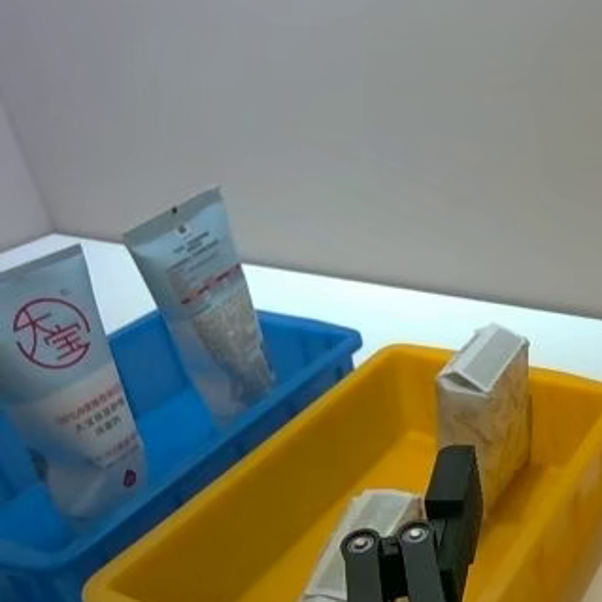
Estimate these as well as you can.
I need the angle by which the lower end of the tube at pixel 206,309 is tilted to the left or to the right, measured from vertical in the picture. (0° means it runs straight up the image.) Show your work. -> Ends: lower 245,417; upper 165,196
Result: 20° to the right
